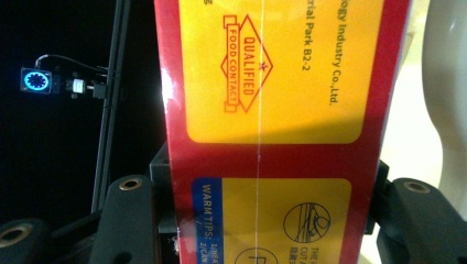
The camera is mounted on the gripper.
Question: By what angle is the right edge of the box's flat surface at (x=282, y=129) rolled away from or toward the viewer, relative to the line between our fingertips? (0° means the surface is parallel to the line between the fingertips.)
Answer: 3 degrees toward

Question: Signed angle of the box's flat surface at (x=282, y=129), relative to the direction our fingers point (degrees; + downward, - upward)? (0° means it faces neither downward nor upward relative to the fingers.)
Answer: 1

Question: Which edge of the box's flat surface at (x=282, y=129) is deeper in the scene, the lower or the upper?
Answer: lower

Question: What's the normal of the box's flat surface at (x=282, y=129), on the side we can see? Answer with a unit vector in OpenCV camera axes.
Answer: x=-0.04, y=0.33, z=-0.94

